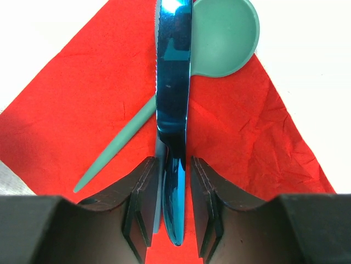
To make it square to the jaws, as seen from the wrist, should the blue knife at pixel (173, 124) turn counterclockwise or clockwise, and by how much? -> Turn it 1° clockwise
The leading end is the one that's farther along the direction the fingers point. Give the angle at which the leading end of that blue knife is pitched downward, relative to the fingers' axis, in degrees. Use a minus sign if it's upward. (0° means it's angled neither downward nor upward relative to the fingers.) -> -66
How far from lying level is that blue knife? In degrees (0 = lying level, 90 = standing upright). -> 5°
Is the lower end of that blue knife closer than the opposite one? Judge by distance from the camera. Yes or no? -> No
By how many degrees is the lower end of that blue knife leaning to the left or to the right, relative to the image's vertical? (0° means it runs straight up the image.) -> 0°
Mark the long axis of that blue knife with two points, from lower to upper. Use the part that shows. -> (173, 245) and (172, 0)
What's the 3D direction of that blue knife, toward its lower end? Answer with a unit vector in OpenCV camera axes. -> [0.00, 0.90, 0.43]
